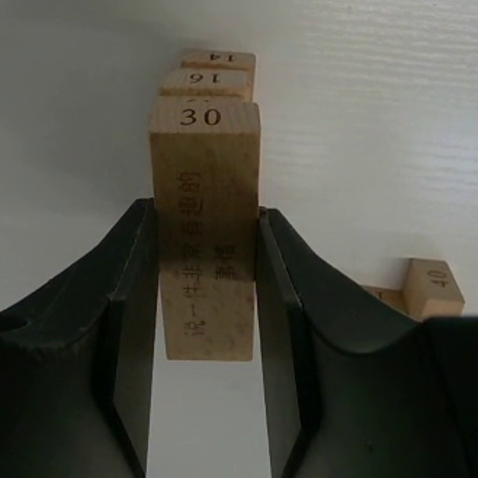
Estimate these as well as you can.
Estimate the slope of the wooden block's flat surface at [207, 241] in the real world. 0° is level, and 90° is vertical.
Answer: 4°
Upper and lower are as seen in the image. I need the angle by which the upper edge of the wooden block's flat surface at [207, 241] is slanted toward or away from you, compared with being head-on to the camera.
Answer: Toward me by 40°
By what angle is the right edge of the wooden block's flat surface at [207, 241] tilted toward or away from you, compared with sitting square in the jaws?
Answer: Toward me by 2°
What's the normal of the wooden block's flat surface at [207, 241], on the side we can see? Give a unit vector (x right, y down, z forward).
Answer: (0.01, 0.64, -0.77)
